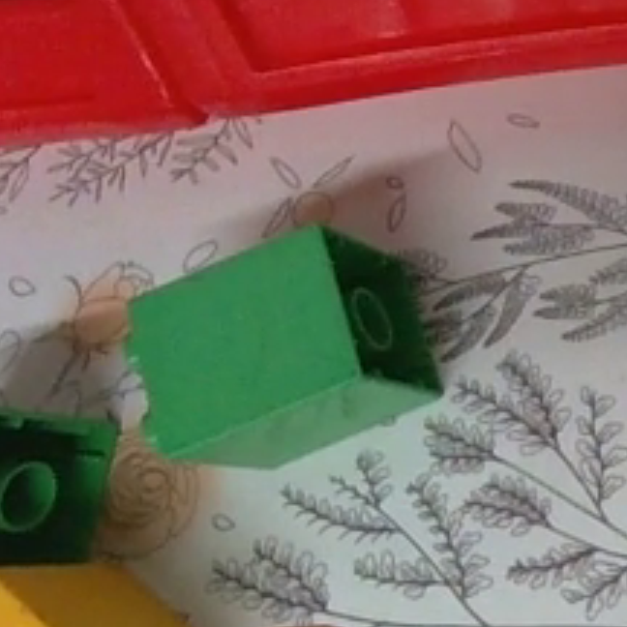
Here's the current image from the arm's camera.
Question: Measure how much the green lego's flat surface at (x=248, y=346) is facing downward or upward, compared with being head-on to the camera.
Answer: 10 degrees upward

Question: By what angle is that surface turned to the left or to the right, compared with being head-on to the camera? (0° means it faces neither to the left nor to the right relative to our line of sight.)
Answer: 34 degrees to the left

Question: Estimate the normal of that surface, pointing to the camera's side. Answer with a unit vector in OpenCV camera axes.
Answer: (-0.51, -0.17, -0.84)

